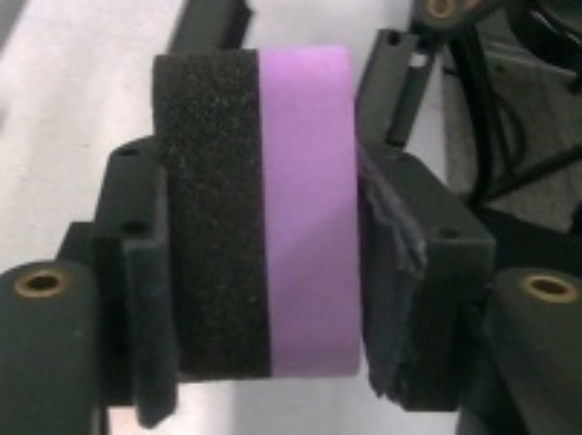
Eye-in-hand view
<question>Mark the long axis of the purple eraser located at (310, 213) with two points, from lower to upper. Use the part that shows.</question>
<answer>(315, 376) and (306, 46)</answer>
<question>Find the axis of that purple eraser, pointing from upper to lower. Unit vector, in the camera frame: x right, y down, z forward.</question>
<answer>x=0.03, y=1.00, z=0.02</answer>
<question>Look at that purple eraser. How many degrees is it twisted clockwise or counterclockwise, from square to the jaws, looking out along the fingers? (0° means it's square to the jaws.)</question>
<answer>CCW by 2 deg.</answer>
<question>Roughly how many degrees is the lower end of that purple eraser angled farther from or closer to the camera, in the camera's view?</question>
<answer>Farther by 1 deg.</answer>
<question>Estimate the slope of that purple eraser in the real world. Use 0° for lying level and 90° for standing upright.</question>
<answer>34 deg.</answer>
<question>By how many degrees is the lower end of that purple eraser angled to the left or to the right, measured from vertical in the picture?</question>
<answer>Right by 2 deg.</answer>
